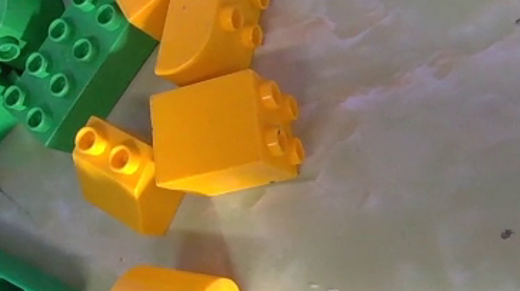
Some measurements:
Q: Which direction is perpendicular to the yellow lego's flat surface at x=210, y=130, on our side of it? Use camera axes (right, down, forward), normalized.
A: x=-0.40, y=-0.19, z=-0.90
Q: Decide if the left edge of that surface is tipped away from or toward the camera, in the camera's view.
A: away
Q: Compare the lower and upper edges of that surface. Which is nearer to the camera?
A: lower
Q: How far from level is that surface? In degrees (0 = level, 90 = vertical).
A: 1 degree
